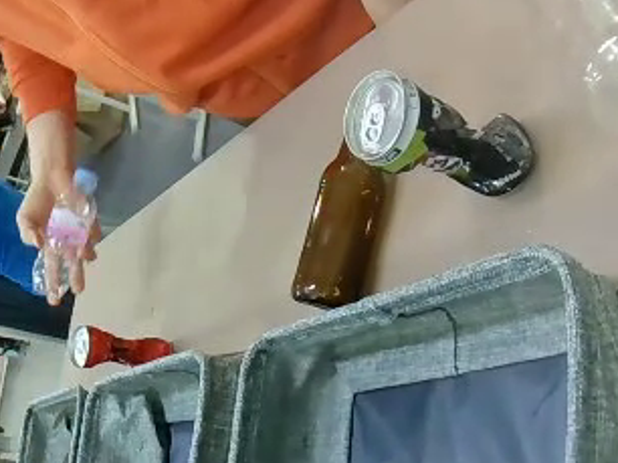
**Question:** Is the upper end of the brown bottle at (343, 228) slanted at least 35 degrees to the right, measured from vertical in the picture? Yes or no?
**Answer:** no

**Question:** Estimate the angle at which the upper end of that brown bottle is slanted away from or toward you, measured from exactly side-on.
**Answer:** 11 degrees away from me

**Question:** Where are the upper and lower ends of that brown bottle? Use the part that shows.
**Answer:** (360, 149) and (323, 307)

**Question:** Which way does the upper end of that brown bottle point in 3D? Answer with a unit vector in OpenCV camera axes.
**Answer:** [0.24, -0.96, 0.17]

